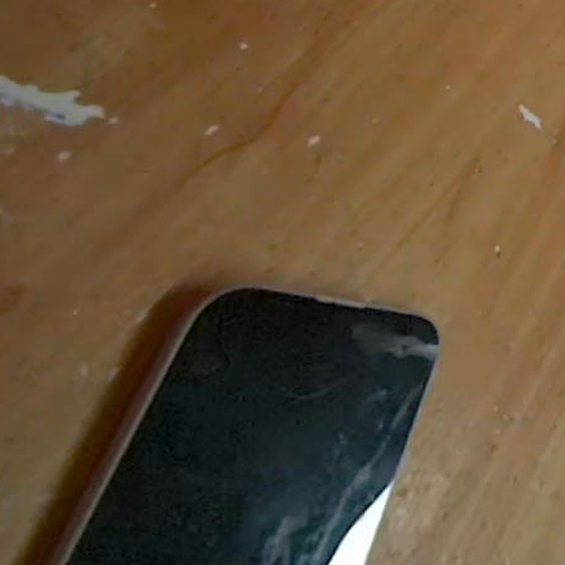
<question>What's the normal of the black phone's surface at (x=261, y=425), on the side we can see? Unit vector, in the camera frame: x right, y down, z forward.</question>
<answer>[0.38, -0.08, -0.92]</answer>
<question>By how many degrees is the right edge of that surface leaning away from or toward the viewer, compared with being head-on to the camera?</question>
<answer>Away by 22 degrees.</answer>
